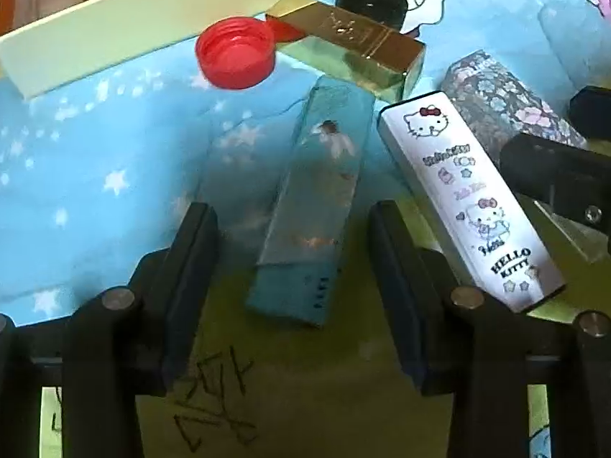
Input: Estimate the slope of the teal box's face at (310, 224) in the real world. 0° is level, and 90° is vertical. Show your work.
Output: Normal (right, down, forward): x=0.04, y=-0.38, z=-0.92
Up: x=-0.01, y=-0.41, z=-0.91
Result: 4 deg
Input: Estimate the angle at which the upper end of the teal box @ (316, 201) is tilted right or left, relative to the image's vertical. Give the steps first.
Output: Ends: upper (349, 81); lower (281, 320)
Result: Right by 16 deg
